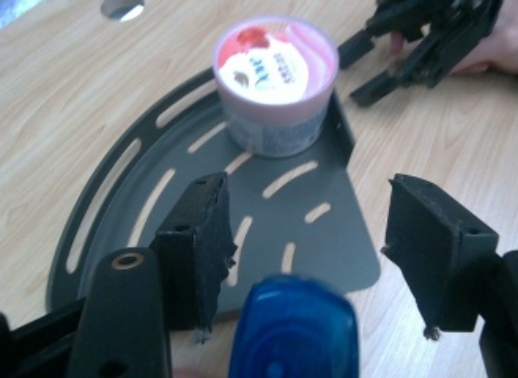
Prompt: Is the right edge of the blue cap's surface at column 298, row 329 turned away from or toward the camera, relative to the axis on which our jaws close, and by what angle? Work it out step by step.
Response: Normal (right, down, forward): (-0.09, -0.44, -0.89)
Line between the fingertips: (1.00, 0.00, -0.06)
Result: 2° toward the camera

